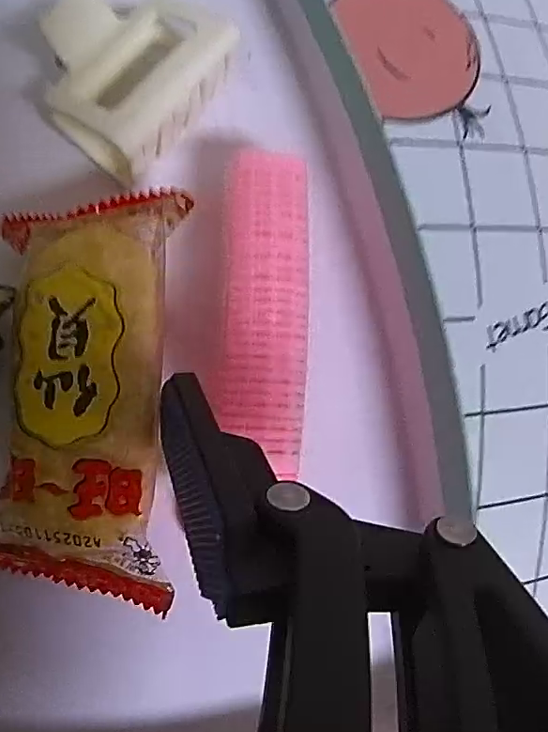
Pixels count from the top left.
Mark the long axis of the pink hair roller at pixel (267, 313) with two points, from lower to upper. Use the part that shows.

(259, 478) and (263, 148)

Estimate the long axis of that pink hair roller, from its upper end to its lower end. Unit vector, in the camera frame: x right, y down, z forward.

[-0.01, 0.99, -0.11]

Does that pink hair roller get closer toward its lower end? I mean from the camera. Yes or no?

Yes

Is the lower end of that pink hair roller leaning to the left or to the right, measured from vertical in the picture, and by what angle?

1° left

